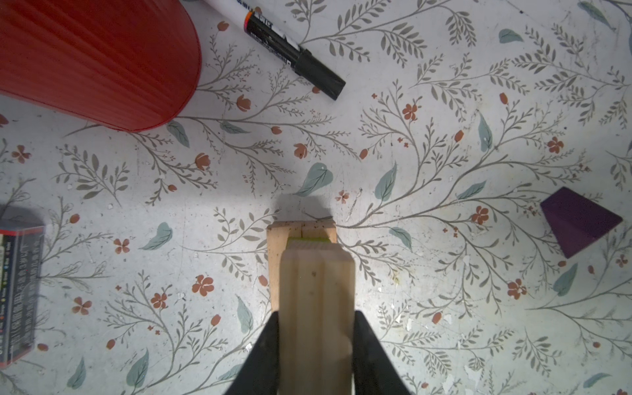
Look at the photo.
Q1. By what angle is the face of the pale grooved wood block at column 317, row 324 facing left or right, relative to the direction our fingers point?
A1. right by 1 degree

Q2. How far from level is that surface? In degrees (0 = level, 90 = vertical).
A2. 8 degrees

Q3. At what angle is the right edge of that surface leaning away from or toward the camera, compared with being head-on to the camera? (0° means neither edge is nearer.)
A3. away by 2 degrees

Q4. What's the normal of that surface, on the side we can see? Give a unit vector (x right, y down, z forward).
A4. [0.02, -0.06, -1.00]

